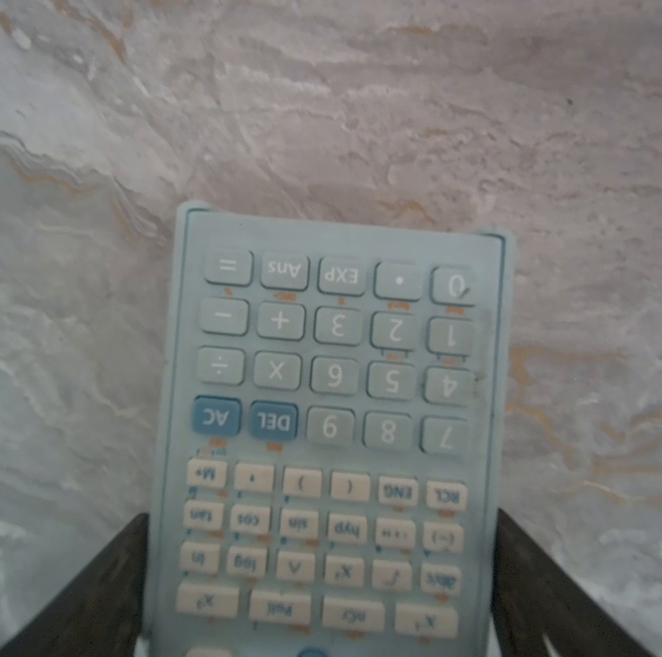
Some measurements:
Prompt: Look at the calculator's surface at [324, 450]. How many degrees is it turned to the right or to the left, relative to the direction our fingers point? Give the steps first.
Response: Normal (right, down, forward): [0.05, -0.01, -1.00]
Fingers: [-0.05, -0.47, 0.88]
Result: 0°.

